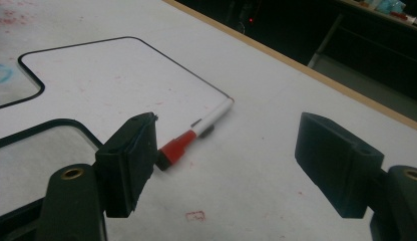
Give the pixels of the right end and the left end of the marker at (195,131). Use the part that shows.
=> (233,99) and (156,164)
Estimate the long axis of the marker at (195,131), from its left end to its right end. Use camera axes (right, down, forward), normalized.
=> x=0.48, y=-0.41, z=0.78
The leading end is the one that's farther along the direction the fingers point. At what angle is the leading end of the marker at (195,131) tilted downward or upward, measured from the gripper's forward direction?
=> Upward by 10 degrees
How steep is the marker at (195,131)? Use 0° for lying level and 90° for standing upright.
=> 5 degrees
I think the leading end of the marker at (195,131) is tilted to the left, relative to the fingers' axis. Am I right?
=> No
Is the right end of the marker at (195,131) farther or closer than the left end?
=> Farther
